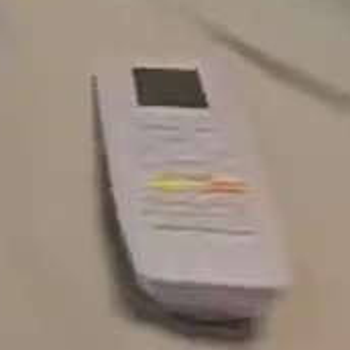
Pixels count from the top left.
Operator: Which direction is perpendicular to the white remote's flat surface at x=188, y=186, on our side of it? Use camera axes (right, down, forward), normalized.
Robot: [0.13, -0.86, -0.50]
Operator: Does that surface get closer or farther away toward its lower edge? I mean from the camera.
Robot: closer
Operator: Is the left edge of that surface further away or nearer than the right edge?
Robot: nearer
